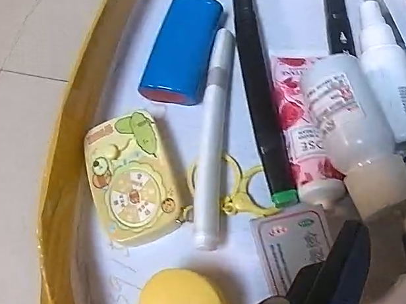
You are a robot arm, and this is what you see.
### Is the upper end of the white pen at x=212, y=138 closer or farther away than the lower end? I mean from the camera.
Farther away.

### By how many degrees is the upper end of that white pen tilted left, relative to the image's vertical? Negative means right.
-5

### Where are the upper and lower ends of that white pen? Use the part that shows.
x=228, y=28 and x=208, y=250

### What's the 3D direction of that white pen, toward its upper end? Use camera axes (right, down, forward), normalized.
x=0.09, y=-0.92, z=0.39

